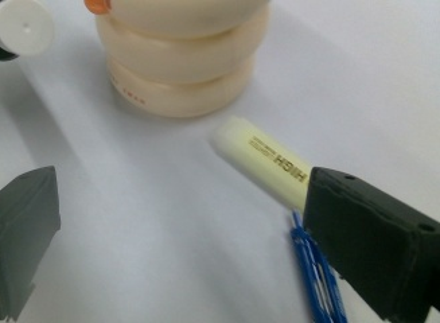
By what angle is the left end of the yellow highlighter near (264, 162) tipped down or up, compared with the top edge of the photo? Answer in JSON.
{"direction": "up", "degrees": 37}
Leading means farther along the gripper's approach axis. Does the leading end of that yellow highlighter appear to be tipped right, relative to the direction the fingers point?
no
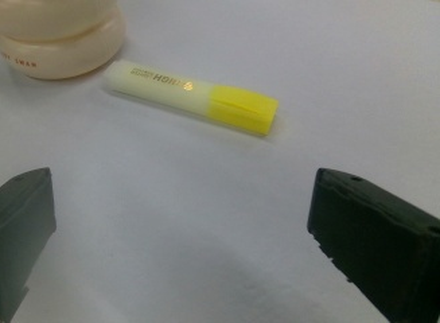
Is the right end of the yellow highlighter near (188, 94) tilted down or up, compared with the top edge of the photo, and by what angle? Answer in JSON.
{"direction": "down", "degrees": 17}
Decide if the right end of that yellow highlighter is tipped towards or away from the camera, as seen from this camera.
towards
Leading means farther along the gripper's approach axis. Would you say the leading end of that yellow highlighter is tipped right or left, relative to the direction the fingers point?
left
